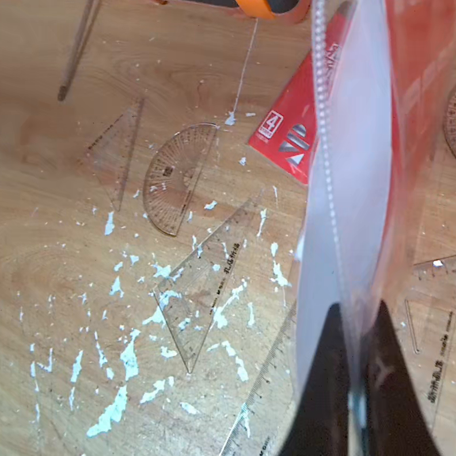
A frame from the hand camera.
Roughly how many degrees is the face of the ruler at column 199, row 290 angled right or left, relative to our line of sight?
32° left
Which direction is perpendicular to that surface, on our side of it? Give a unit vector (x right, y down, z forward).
x=-0.49, y=-0.16, z=-0.86
